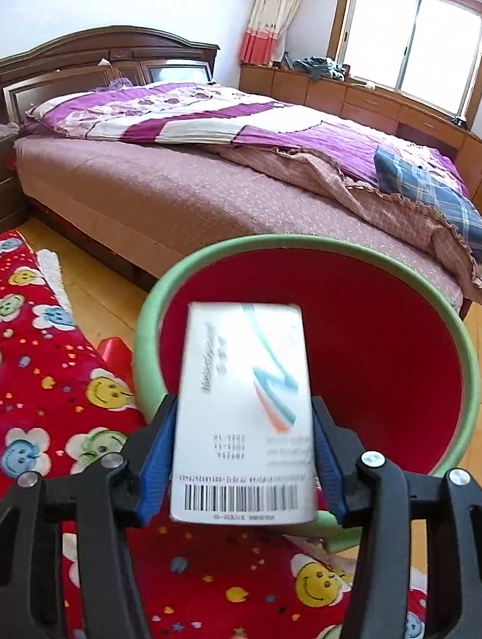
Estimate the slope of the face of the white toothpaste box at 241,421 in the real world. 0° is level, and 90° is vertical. 10°.
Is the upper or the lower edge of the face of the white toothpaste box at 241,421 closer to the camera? The lower edge.
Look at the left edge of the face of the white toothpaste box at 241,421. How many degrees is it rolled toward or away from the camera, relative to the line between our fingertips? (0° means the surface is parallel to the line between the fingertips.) Toward the camera by 2°.
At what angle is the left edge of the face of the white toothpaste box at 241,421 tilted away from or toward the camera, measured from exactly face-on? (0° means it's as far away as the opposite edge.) Toward the camera by 2°.
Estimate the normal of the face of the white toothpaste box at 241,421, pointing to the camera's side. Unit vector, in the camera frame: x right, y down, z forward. [0.03, -0.56, -0.83]
